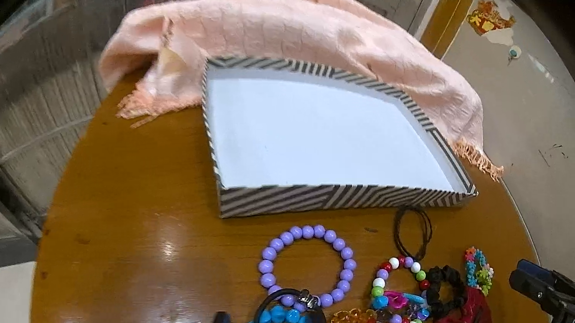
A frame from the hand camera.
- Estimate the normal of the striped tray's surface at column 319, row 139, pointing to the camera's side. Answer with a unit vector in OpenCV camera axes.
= [0.25, -0.68, -0.69]
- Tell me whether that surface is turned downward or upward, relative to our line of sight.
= up
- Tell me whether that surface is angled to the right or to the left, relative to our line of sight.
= right
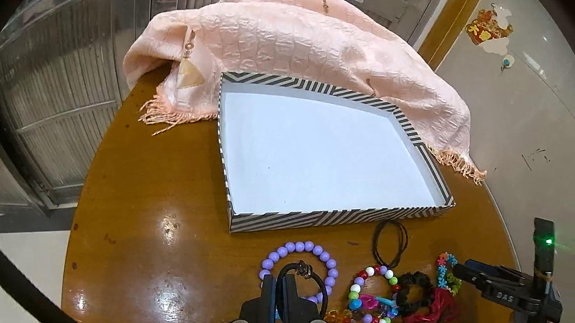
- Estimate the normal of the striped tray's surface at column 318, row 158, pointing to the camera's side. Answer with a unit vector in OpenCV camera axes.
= [0.29, -0.63, -0.72]
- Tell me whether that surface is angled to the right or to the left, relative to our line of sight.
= right
